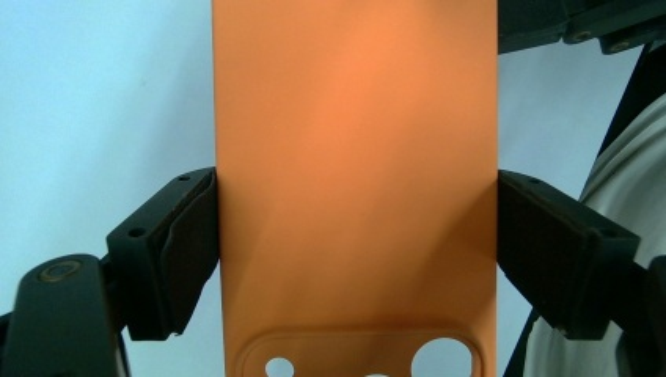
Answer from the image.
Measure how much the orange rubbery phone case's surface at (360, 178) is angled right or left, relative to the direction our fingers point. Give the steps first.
Normal (right, down, forward): [0.02, 0.04, -1.00]
Fingers: [0.00, -0.30, 0.95]
Result: 1 degree right.

